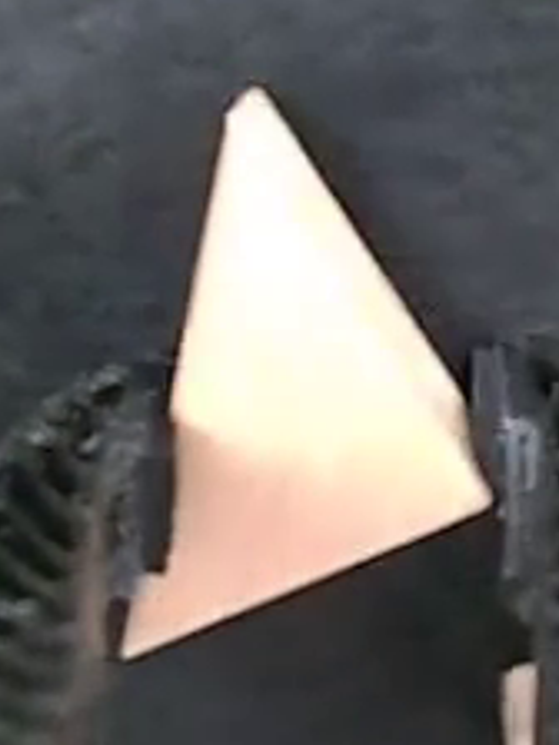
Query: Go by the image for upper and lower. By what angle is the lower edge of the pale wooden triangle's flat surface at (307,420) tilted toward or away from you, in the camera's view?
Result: Away by 26°
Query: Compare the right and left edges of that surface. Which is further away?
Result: Left
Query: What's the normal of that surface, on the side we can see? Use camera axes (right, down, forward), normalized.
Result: (-0.20, 0.40, -0.89)
